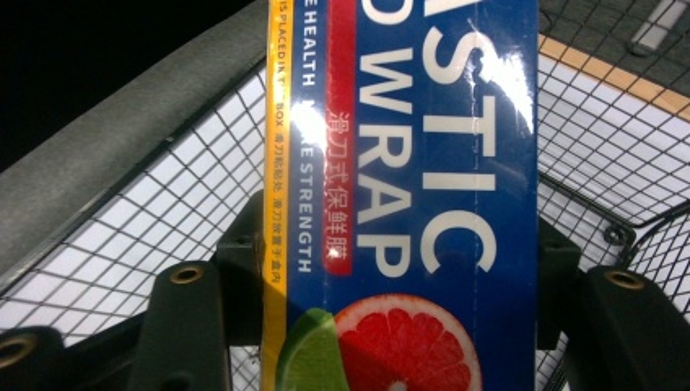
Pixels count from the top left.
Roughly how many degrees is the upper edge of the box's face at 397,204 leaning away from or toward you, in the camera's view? toward me by 3°
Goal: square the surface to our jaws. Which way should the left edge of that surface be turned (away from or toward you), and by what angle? turn it toward me by 1°
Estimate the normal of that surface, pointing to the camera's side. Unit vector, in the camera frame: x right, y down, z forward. [-0.01, 0.02, -1.00]
